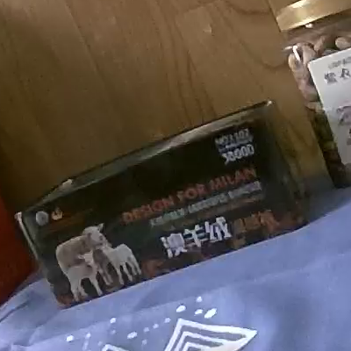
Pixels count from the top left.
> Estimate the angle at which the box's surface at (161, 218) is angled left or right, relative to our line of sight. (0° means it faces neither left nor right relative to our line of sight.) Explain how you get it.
Normal (right, down, forward): (-0.19, 0.21, -0.96)
Result: 13° left
